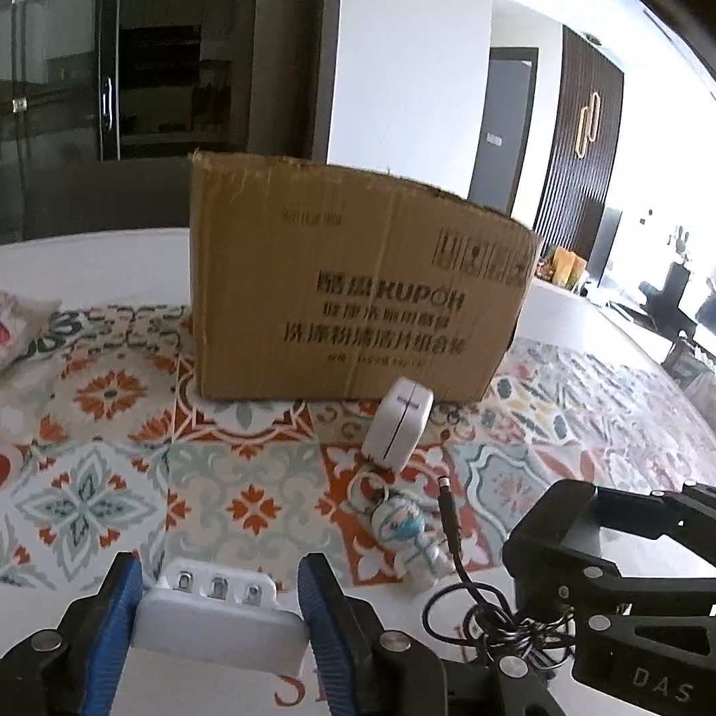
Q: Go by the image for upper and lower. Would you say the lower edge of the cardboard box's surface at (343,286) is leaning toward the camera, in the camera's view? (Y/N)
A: N
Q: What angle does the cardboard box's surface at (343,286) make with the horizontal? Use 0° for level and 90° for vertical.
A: 89°
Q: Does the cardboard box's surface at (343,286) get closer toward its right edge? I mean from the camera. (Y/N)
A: N
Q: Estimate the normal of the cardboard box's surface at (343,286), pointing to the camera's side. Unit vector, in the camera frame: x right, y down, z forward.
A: (0.31, 0.55, -0.78)
